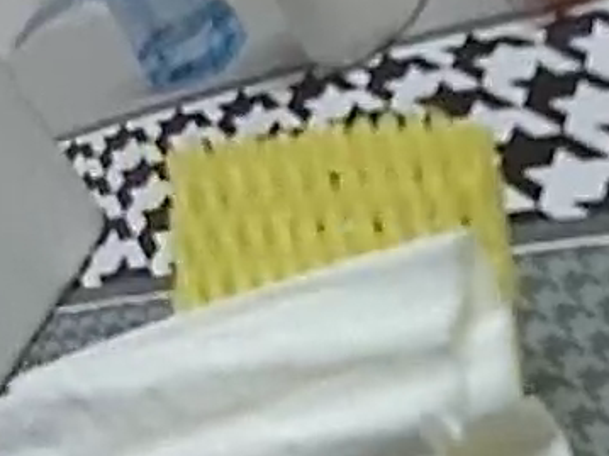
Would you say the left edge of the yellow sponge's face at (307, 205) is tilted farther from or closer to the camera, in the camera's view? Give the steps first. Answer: Normal (right, down, forward): [-0.35, -0.31, -0.89]
Result: Farther.
